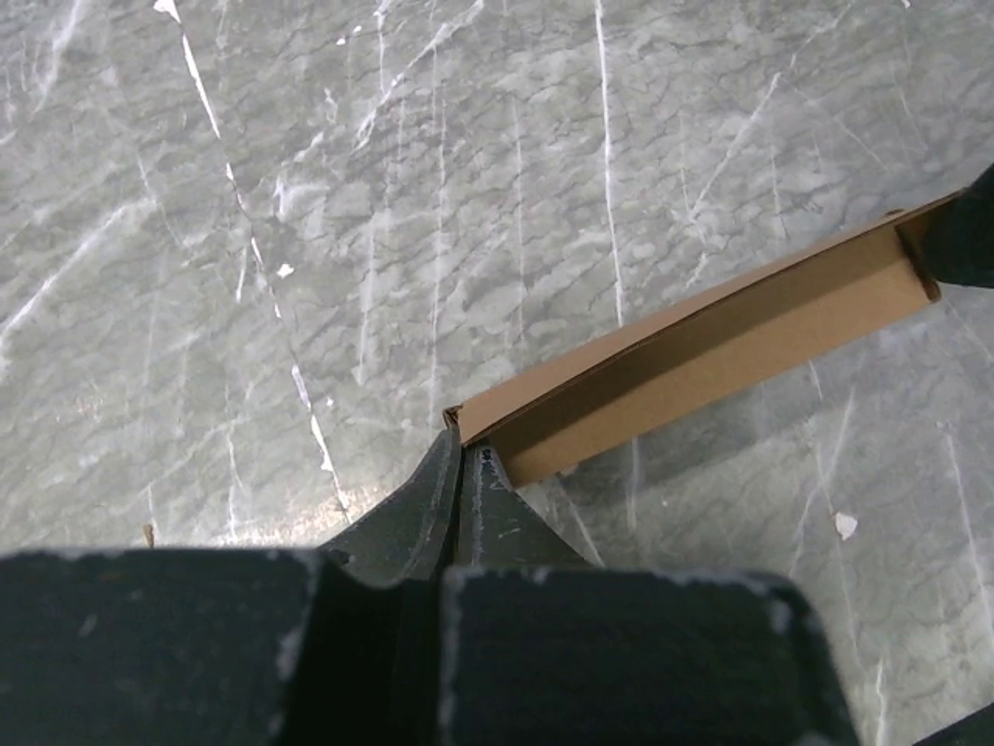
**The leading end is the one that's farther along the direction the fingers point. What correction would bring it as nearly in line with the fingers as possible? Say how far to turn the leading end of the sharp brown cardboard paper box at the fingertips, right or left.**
turn it 67 deg left

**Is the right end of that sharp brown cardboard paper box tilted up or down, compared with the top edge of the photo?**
up

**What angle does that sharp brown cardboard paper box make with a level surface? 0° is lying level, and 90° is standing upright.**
0 deg

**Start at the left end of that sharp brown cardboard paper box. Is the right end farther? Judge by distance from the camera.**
yes

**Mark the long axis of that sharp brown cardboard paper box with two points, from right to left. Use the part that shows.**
[969, 231] and [462, 457]

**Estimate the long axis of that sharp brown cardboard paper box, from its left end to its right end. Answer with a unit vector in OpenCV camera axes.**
(0.91, -0.39, 0.13)

